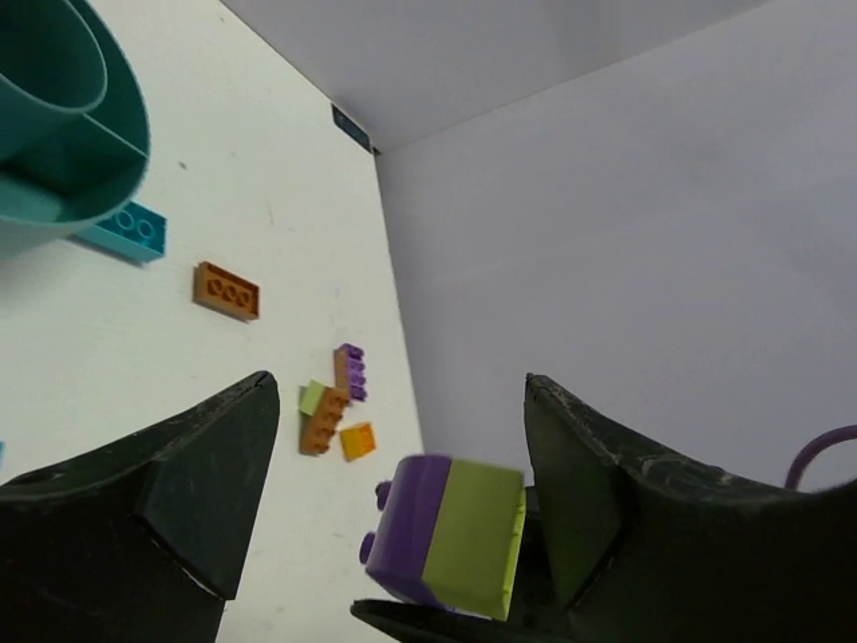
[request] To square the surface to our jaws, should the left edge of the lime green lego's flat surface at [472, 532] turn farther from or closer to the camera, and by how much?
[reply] turn it closer to the camera by 13°
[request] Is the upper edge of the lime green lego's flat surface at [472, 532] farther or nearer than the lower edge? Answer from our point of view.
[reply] farther
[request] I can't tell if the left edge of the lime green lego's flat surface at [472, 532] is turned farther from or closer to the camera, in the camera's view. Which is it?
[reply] farther
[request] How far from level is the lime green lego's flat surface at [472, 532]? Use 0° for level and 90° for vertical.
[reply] 77°
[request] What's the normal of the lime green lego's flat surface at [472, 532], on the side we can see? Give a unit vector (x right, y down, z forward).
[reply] [-0.22, -0.56, -0.80]
